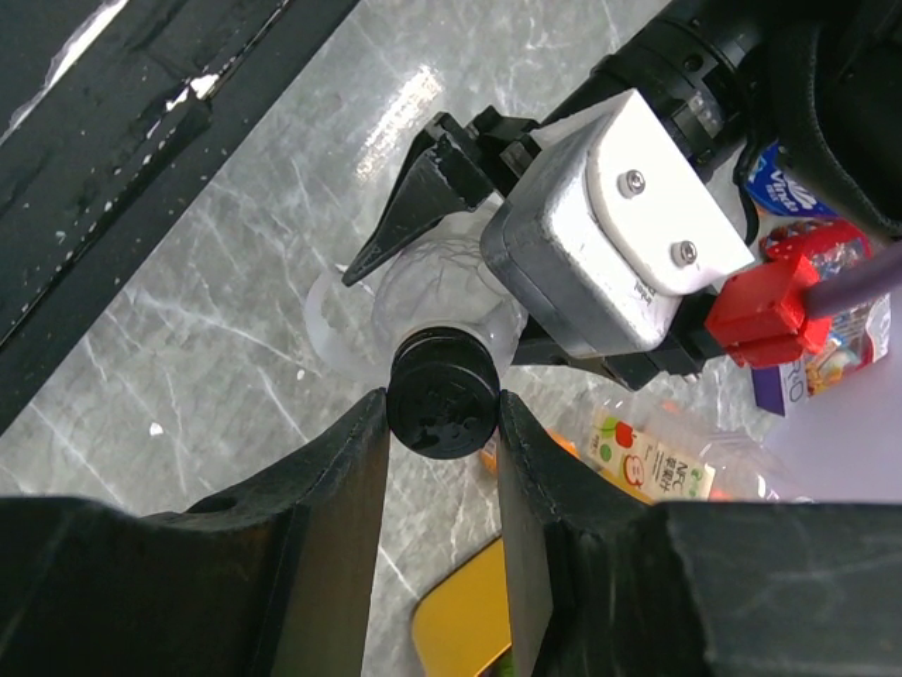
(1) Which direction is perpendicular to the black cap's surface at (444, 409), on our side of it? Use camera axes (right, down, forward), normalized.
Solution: [0.03, 0.33, -0.94]
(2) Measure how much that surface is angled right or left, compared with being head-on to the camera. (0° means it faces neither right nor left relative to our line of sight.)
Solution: 1° right
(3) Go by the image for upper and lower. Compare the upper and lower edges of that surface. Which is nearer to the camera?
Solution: upper
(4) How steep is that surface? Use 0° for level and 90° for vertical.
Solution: 25°
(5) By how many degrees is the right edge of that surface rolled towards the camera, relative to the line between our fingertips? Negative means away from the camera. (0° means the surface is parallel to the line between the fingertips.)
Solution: -3
